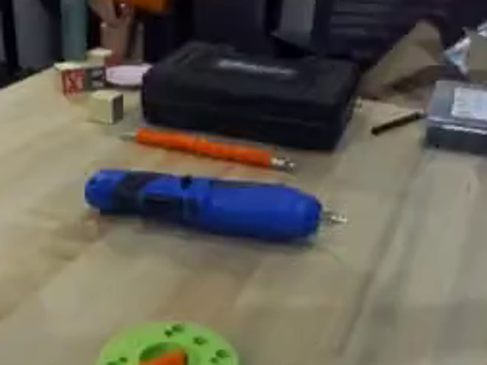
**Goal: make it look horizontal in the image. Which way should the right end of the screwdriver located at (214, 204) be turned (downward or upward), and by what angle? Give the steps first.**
Ends: right (343, 223); left (85, 185)
Result: Turn it upward by 8 deg

